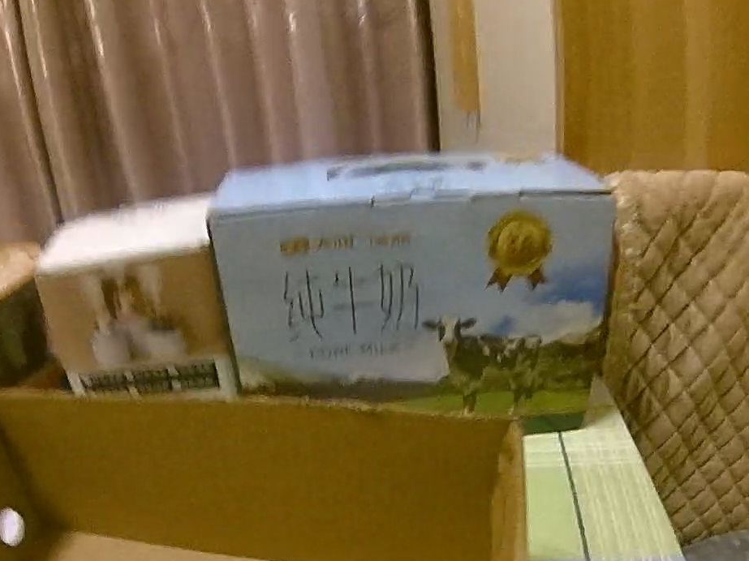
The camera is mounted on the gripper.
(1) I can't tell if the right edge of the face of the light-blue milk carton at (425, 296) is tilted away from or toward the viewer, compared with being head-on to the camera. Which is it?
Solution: away
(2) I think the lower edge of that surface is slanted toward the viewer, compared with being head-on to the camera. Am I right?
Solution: no
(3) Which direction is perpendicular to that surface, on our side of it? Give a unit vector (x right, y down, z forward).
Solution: x=0.11, y=0.38, z=-0.92
